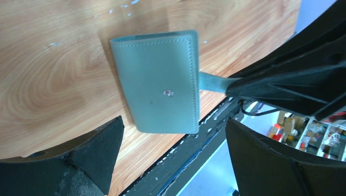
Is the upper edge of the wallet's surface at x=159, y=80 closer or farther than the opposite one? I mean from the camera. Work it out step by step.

Normal (right, down, forward): [-0.15, 0.56, -0.81]
Result: Closer.

